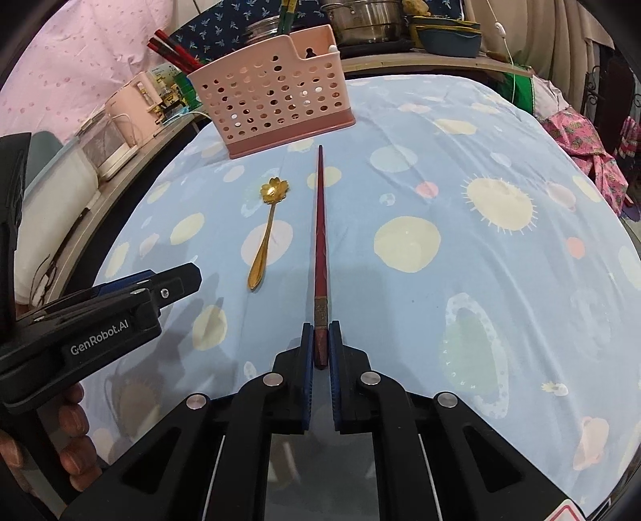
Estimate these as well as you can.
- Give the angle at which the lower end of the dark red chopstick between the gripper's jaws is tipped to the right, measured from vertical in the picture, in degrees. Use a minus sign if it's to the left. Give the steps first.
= Ends: lower (322, 369); upper (320, 145)
Result: 1
